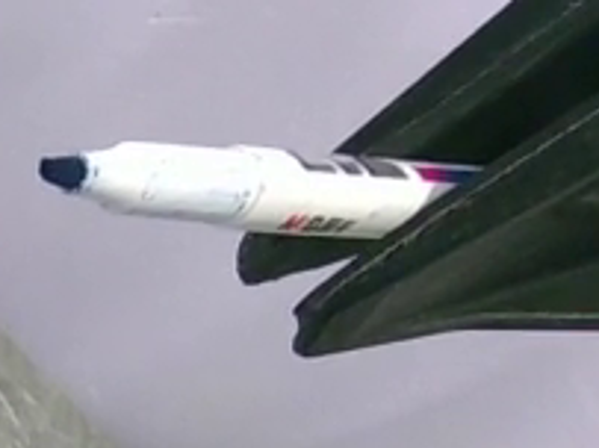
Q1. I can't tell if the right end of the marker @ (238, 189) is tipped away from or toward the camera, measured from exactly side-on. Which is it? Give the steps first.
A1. Ends: right (464, 208); left (38, 170)
Axis, left to right (right, down, forward): (0.55, 0.09, 0.83)
Result: Away.

